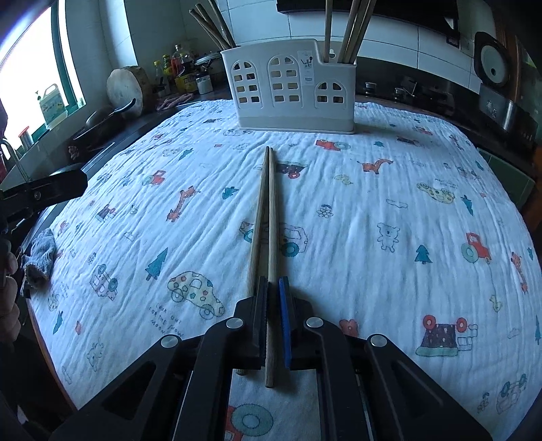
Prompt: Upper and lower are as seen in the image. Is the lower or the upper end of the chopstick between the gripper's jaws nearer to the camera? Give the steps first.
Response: Ends: upper <272, 148>; lower <272, 387>
Axis, lower to upper (right, down, forward): (0.00, -0.73, 0.68)
Result: The lower end.

